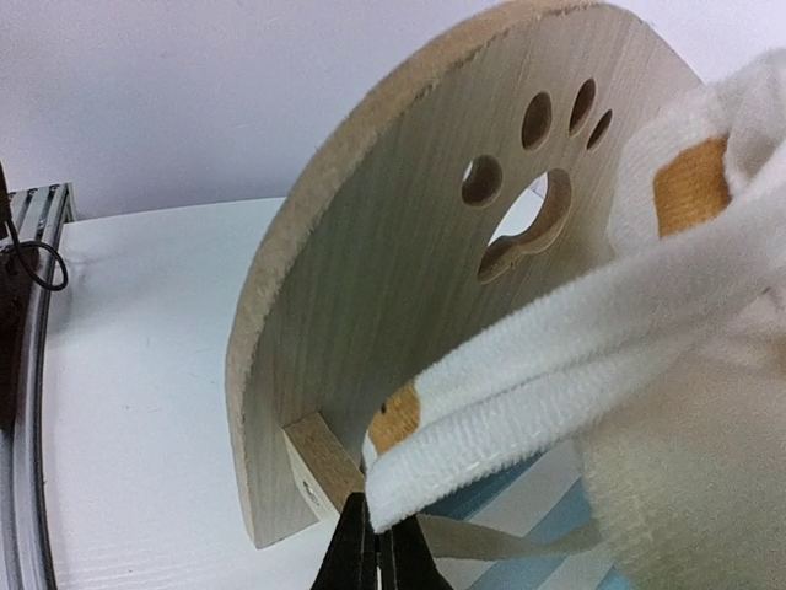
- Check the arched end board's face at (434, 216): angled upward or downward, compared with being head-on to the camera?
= down
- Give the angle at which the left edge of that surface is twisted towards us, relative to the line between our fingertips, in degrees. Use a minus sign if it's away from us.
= 35
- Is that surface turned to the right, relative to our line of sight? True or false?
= true
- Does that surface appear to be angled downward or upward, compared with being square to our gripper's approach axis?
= down
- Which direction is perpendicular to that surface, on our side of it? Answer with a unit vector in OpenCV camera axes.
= [0.59, 0.60, -0.54]
